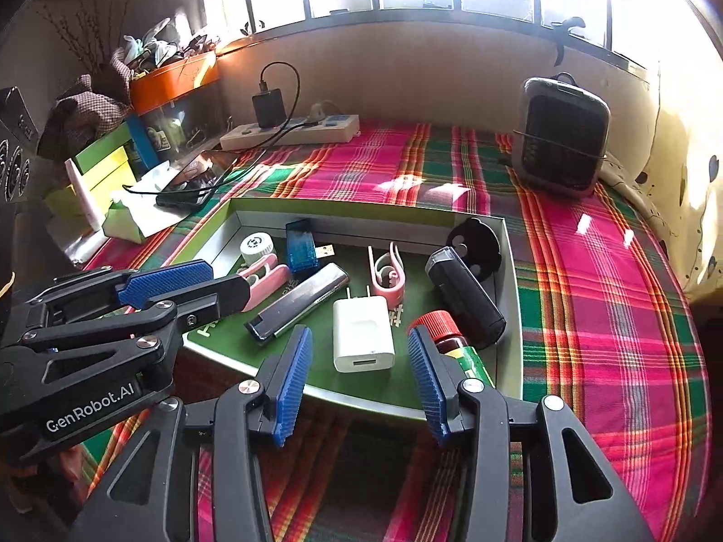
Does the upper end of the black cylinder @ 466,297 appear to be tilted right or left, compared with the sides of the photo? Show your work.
Ends: upper 435,251; lower 495,344
Result: Left

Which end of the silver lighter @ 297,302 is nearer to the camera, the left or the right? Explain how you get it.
Ends: right 343,268; left 252,336
Axis, left to right (right, down, forward): (0.72, -0.55, 0.43)
Result: The left end

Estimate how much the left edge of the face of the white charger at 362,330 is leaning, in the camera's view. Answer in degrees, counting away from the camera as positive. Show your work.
Normal (right, down, forward): (-0.05, -0.70, -0.71)
Result: 3

